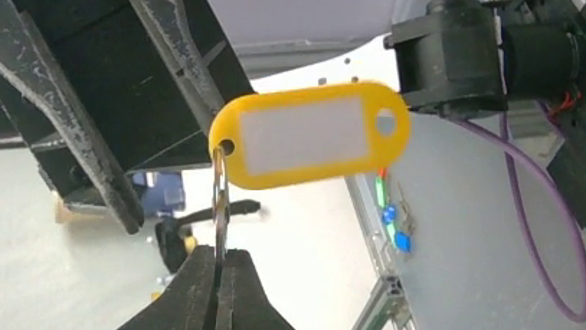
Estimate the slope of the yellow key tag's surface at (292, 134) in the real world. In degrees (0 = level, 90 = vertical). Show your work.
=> Normal (right, down, forward): [0.09, 0.03, -1.00]
Up: [-0.96, 0.08, -0.25]
Result: 81 degrees
